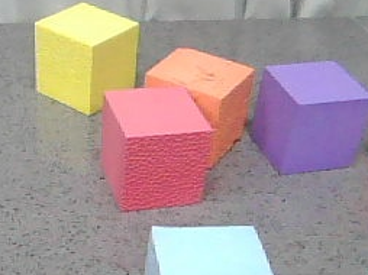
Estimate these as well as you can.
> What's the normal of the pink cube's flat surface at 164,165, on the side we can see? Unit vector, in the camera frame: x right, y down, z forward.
[0.31, 0.52, -0.79]
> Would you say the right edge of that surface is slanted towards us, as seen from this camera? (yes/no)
No
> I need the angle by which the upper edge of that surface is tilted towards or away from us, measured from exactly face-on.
Towards by 35°
